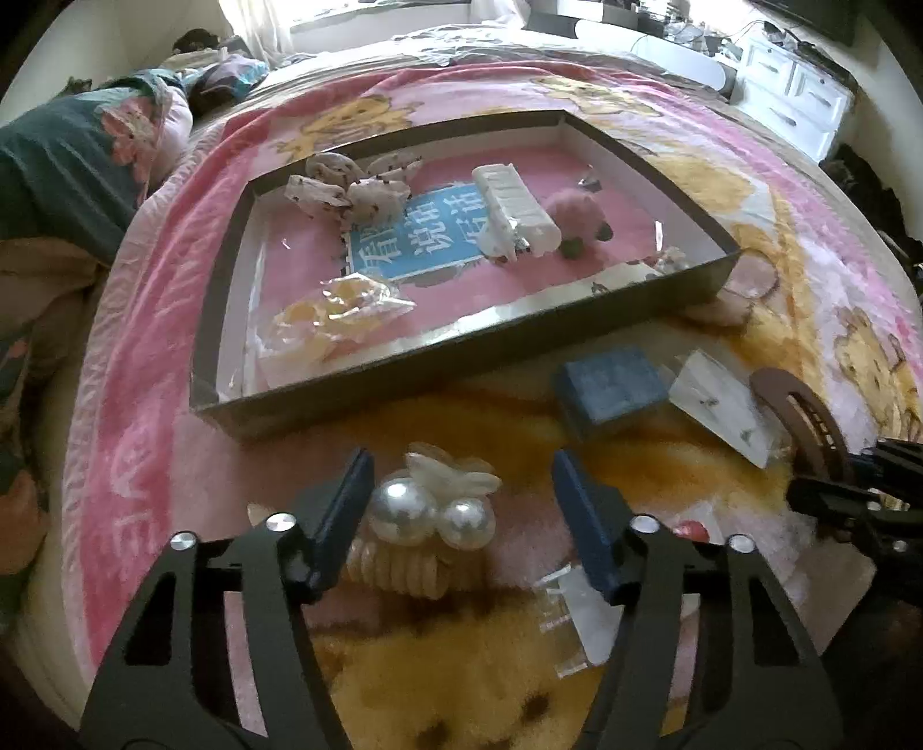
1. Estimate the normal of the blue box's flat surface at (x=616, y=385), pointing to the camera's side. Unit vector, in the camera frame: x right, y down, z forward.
(-0.01, -0.50, -0.87)
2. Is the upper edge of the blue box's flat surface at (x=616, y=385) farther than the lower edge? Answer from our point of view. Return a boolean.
True
